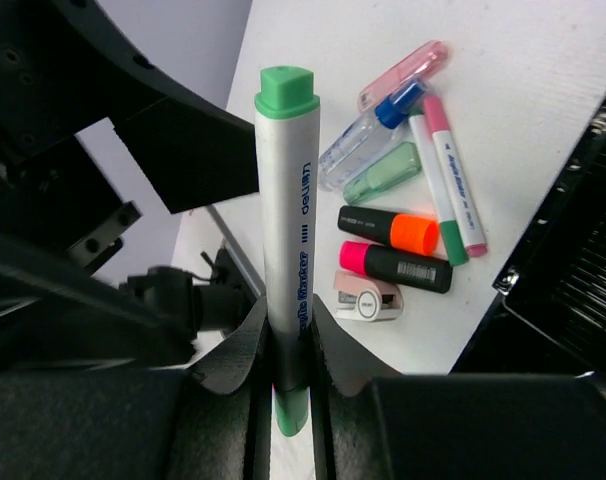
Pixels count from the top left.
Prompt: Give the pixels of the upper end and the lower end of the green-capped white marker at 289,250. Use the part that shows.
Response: 286,66 and 291,435

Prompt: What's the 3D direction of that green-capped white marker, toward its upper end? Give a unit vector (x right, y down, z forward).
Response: (0.01, -0.82, -0.57)

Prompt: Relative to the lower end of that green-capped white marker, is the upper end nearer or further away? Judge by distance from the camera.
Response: nearer

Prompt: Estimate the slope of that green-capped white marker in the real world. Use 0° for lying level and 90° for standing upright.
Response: 21°

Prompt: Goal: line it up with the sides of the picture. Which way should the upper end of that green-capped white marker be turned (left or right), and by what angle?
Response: turn it 1° right

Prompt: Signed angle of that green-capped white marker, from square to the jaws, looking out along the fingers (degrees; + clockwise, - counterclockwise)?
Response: 0

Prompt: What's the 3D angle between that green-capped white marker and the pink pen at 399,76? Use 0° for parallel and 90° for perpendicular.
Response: 53°

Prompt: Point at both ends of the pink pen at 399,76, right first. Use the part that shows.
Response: 446,46 and 355,103

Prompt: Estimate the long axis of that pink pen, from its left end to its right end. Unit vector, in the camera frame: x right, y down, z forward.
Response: (0.60, -0.18, -0.78)

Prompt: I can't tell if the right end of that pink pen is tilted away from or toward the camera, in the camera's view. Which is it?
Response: toward

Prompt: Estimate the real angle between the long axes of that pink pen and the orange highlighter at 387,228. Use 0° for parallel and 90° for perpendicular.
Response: 23°

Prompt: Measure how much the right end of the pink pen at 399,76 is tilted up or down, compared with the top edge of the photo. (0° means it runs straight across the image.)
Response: 32° up

